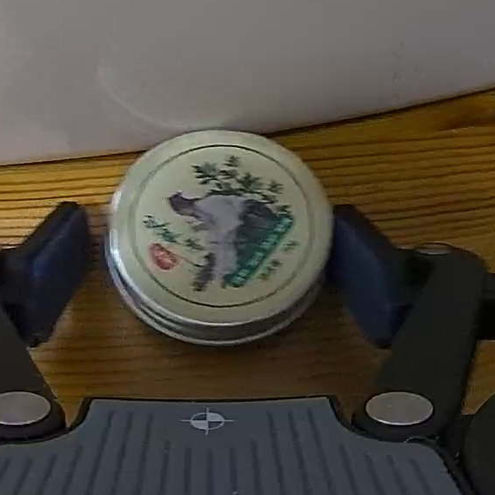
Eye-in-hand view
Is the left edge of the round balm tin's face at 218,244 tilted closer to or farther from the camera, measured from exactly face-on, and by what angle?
0 degrees
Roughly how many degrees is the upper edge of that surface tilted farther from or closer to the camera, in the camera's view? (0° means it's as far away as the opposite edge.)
farther by 19 degrees
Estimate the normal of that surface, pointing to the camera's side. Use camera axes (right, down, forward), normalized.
[0.04, -0.32, -0.95]
